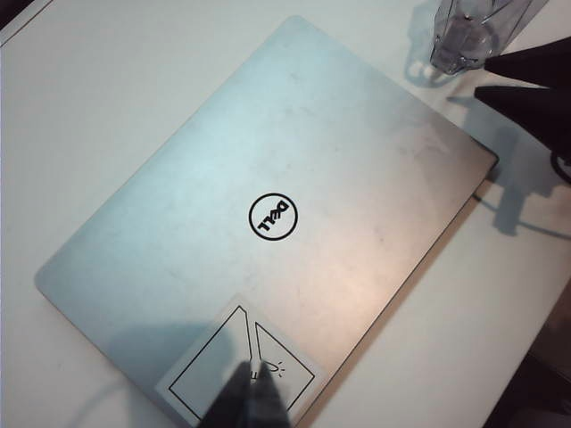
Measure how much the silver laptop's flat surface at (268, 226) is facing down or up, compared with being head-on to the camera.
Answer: 13 degrees up
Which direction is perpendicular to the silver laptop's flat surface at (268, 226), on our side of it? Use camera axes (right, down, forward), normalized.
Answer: [-0.02, -0.25, -0.97]
